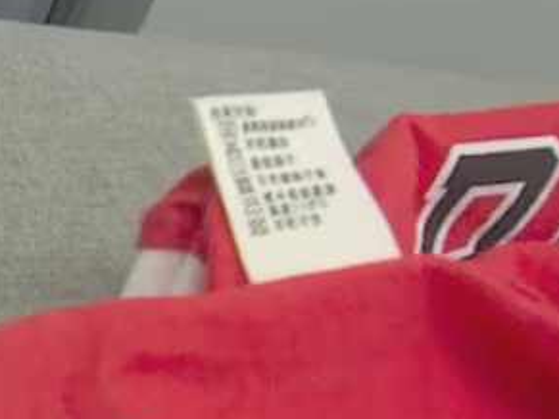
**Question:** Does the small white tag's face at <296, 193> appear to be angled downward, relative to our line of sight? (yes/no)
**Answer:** No.

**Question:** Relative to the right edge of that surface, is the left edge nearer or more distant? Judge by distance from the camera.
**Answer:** Nearer.

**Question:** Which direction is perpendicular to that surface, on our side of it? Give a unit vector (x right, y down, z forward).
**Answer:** (0.44, -0.47, -0.76)

